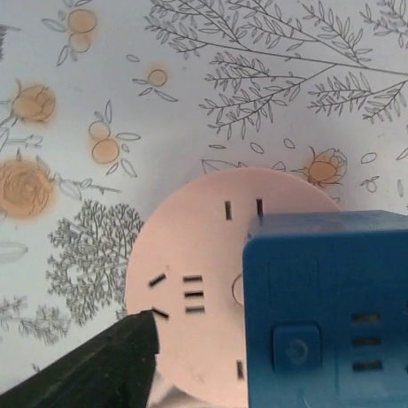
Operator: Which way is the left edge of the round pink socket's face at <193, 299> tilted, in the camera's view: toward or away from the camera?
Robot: Away from the camera
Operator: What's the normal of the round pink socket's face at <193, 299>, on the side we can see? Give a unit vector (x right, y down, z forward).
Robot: x=-0.16, y=0.03, z=-0.99
